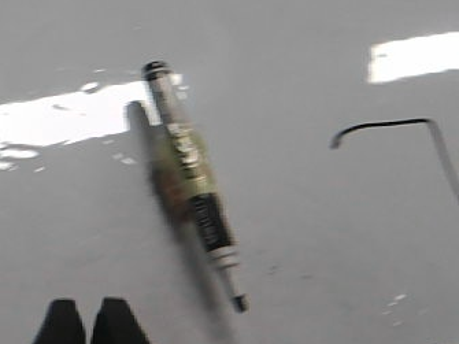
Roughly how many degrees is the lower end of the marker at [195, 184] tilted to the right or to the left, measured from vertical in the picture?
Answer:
20° right
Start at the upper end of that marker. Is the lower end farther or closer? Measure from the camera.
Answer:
Closer
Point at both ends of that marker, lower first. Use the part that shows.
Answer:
[241, 312] and [152, 62]
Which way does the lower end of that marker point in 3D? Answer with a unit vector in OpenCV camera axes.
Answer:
(0.33, 0.90, -0.29)
